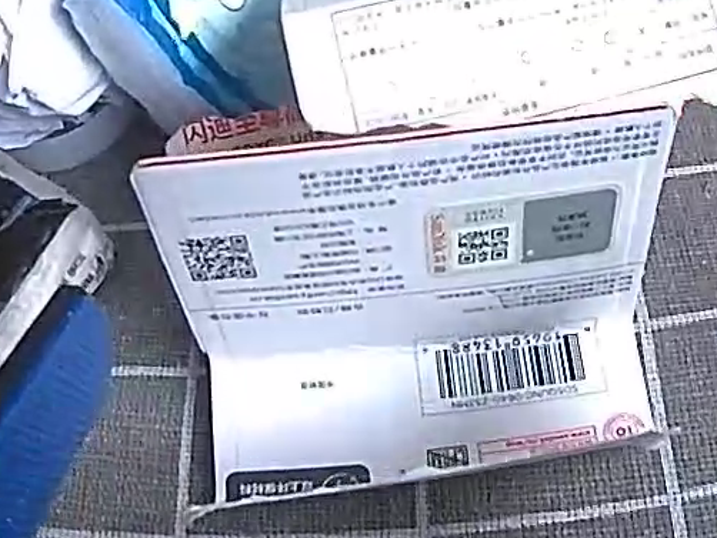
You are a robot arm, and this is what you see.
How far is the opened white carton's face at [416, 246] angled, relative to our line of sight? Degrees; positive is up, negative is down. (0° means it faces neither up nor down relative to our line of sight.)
-50
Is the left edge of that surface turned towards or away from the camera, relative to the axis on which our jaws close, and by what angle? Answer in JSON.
{"direction": "towards", "degrees": 6}
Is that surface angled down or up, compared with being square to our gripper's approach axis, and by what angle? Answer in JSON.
{"direction": "down", "degrees": 22}
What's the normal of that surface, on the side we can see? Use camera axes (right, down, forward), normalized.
(0.06, 0.78, -0.63)
